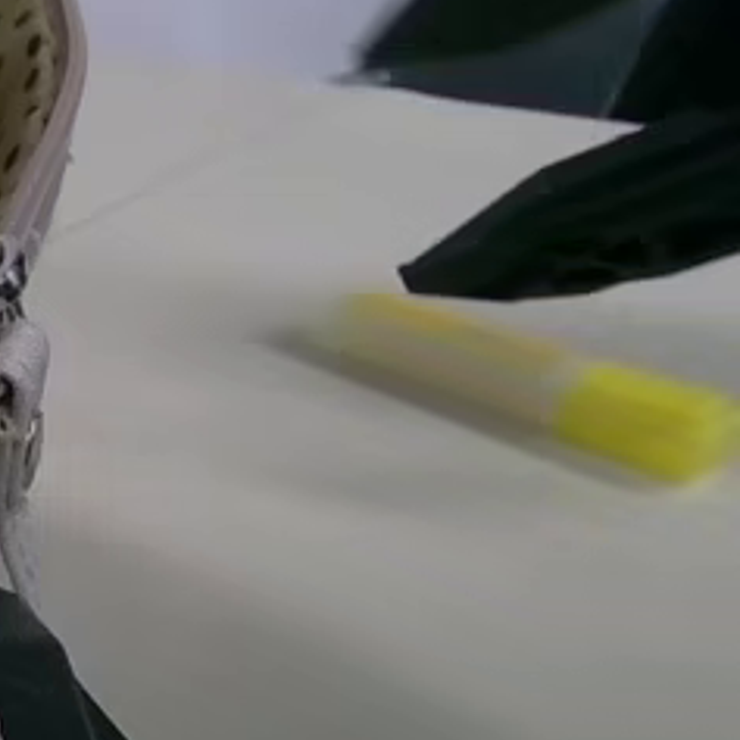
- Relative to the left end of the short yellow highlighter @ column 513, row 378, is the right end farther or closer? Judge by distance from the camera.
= Closer
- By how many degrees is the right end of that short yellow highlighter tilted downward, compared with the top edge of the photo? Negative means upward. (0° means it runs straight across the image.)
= 19
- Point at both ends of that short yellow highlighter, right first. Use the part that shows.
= column 730, row 452 and column 325, row 313
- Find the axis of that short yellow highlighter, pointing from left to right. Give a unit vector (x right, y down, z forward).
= x=0.78, y=0.34, z=-0.52
